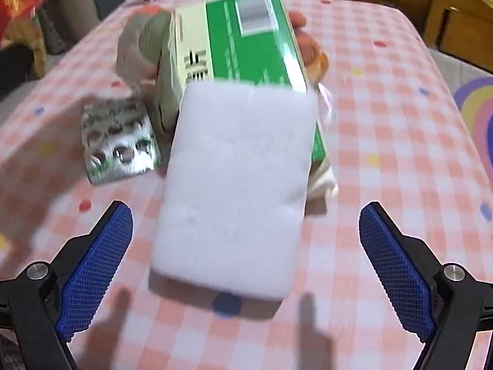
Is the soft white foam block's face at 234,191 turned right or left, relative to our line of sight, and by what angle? 10° left
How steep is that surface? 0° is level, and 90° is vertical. 31°
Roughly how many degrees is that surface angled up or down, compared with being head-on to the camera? 5° up
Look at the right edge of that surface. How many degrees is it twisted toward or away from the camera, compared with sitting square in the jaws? 8° toward
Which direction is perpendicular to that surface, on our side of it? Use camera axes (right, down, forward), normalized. [-0.14, -0.11, -0.98]
